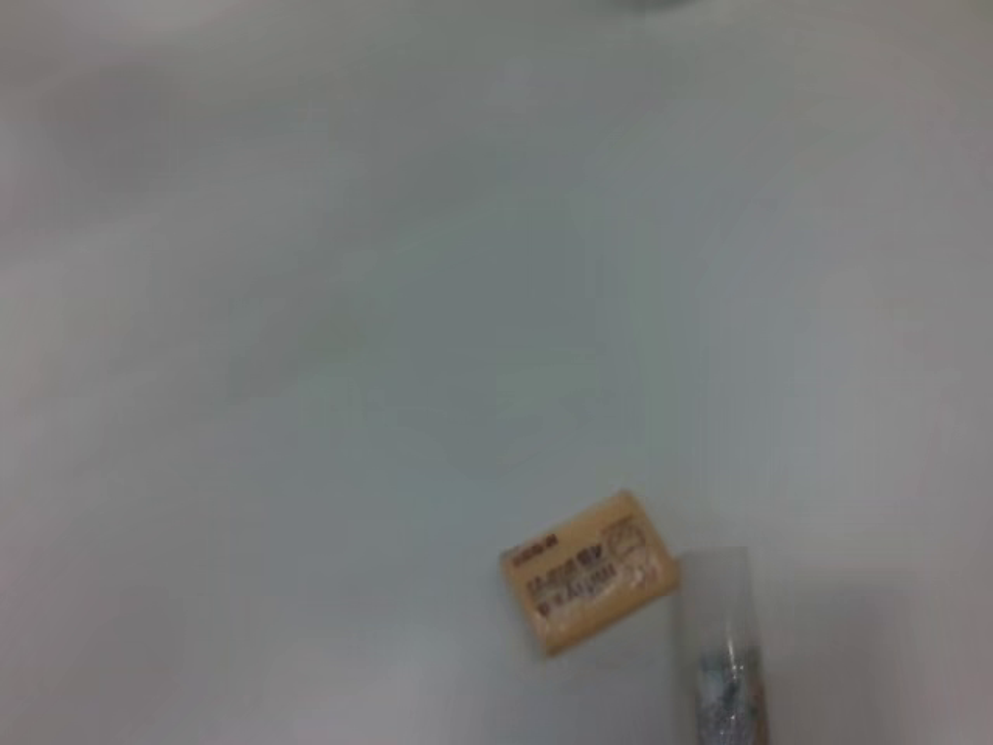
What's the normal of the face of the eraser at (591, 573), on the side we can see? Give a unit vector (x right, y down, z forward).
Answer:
(-0.04, -0.16, -0.99)
